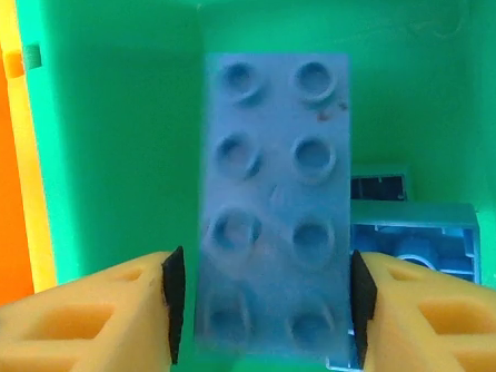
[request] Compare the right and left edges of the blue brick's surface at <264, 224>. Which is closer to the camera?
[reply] Right.
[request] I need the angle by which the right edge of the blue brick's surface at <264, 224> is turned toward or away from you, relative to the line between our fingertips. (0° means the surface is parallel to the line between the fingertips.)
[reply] Toward by 8°.
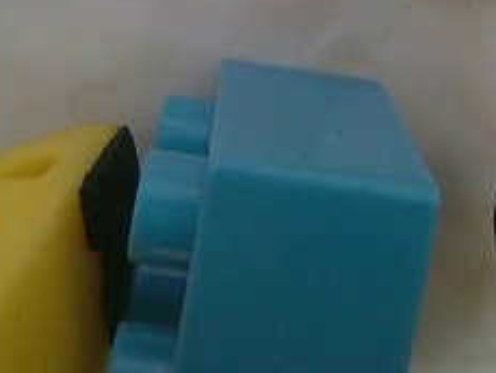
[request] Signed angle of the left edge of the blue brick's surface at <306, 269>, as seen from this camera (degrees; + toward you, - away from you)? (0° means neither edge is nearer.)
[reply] 0
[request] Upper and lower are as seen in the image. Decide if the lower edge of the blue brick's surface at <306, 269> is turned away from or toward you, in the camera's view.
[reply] Away.
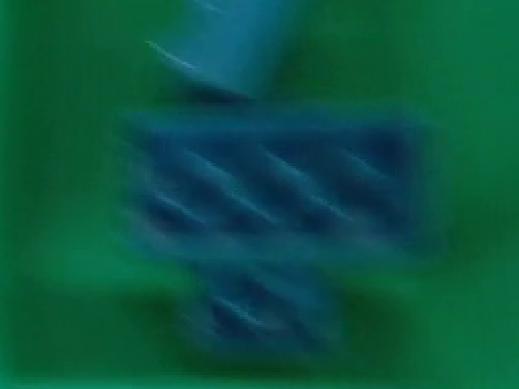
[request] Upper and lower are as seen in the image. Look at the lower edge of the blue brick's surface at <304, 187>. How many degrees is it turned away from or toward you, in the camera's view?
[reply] Toward by 16°.
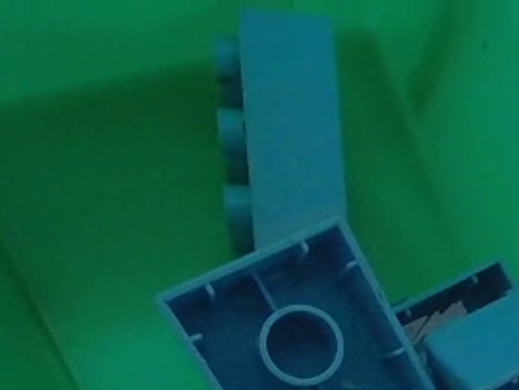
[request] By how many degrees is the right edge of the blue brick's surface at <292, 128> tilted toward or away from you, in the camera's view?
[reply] Away by 6°.
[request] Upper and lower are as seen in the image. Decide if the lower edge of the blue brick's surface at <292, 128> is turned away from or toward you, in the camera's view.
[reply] Toward.
